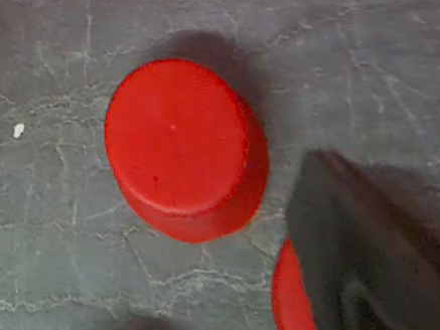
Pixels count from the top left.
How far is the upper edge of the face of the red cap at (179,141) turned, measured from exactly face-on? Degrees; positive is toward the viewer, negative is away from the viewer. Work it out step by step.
Normal (right, down, forward): (-0.13, -0.20, -0.97)
Result: -13
